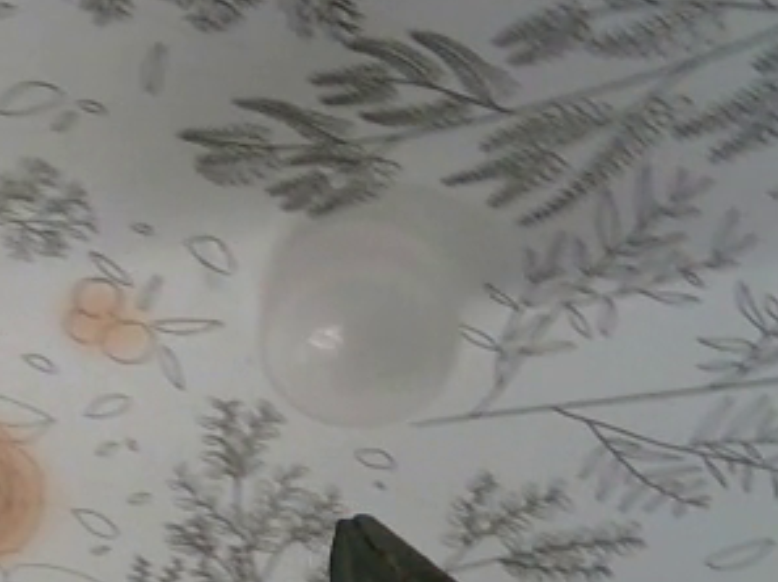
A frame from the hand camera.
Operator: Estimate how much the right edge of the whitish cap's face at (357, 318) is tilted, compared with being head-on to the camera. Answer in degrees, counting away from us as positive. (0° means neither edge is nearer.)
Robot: 1
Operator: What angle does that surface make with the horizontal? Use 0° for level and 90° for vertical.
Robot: 0 deg
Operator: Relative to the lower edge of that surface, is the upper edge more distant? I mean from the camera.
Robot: no
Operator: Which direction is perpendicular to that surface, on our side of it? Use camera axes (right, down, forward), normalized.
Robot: [0.04, 0.43, -0.90]
